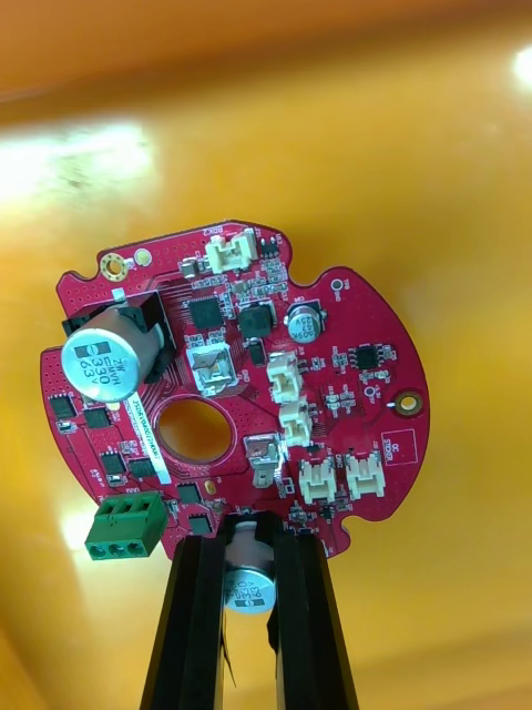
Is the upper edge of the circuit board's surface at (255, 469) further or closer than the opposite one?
Closer.
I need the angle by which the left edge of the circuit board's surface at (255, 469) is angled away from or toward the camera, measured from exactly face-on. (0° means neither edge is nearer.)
3 degrees away from the camera.
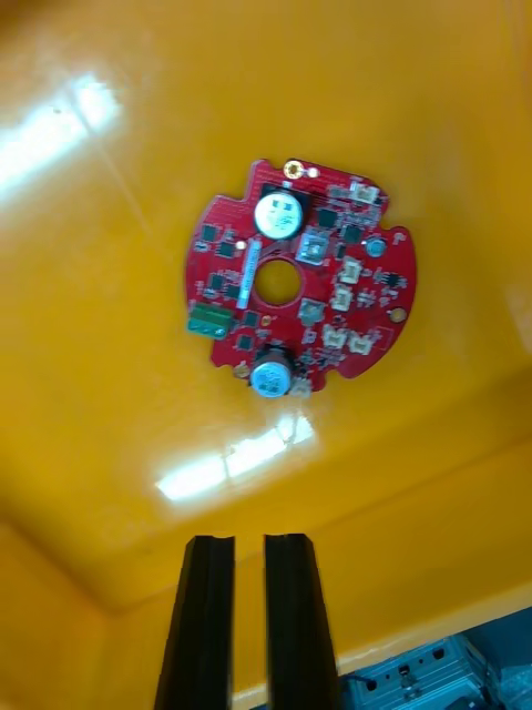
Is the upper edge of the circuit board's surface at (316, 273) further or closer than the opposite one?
Closer.
